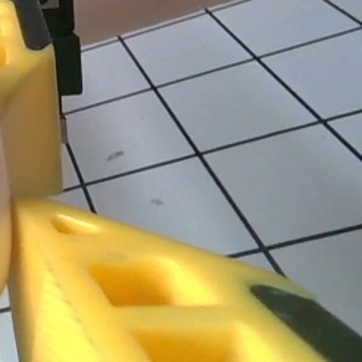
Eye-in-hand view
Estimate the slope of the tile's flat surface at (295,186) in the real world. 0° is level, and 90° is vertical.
1°

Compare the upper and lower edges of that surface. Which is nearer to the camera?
The lower edge

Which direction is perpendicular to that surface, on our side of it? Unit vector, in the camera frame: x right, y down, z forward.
(-0.09, -0.68, -0.73)

